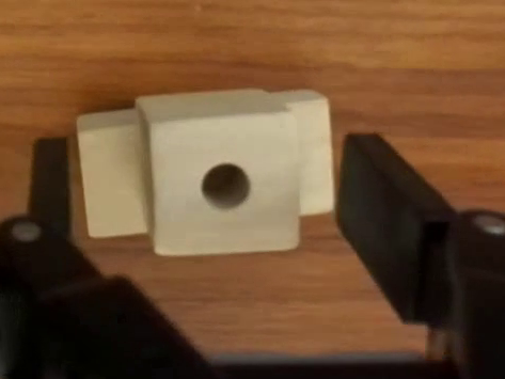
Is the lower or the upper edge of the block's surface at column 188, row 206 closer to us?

Upper

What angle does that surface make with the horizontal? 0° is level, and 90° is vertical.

3 degrees

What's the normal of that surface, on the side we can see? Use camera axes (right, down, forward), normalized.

x=0.16, y=0.29, z=-0.94

